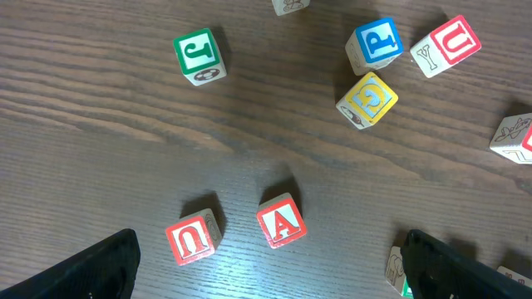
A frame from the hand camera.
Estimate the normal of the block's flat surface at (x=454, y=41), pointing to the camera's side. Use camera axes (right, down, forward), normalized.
x=-0.03, y=-0.03, z=-1.00
